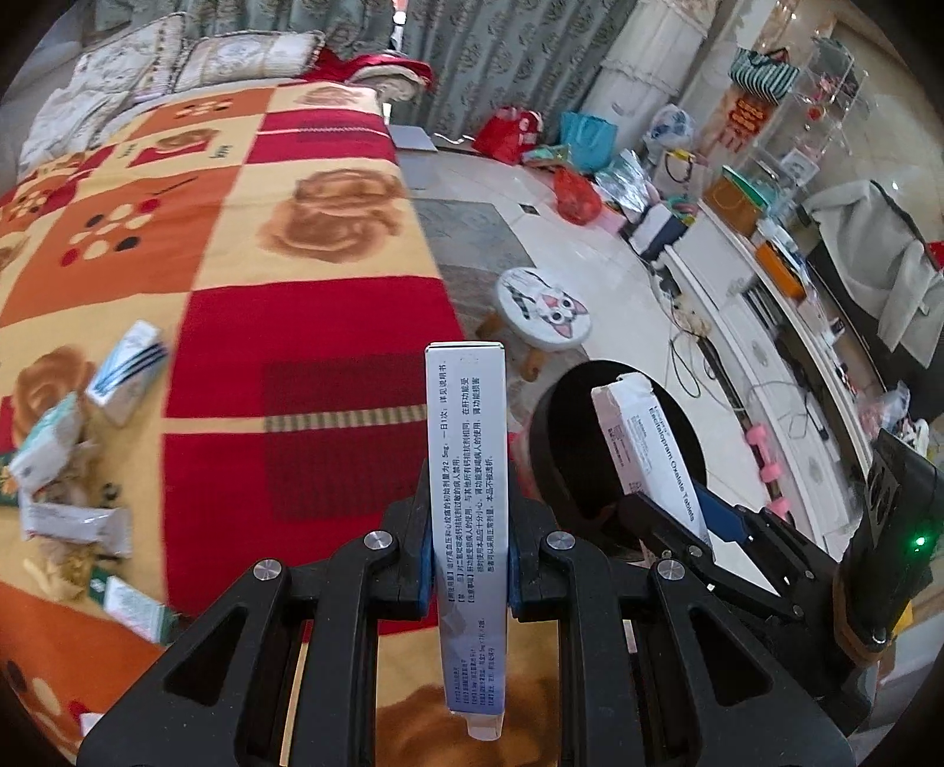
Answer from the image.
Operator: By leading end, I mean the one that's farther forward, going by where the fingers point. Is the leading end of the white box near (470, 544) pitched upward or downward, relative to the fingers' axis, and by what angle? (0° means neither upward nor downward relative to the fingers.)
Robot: 74 degrees up
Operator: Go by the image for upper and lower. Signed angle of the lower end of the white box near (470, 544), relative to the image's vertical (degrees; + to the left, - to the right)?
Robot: -2
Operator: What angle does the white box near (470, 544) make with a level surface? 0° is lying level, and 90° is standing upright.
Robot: 30 degrees
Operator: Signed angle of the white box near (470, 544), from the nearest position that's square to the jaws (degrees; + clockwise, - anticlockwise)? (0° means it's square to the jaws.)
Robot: -2
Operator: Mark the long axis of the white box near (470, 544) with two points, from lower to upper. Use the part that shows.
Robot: (476, 740) and (465, 342)
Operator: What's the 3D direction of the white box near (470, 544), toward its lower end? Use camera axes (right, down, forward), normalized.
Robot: (0.03, 1.00, -0.02)
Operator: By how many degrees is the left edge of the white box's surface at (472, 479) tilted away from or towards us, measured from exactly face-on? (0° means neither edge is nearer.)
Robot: 2 degrees away
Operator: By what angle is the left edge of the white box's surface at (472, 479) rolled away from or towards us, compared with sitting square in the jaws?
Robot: 3 degrees away
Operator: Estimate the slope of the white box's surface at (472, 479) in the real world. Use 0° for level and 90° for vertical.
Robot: 37 degrees
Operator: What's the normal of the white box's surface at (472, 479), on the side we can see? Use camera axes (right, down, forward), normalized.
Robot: (-0.03, -0.04, -1.00)
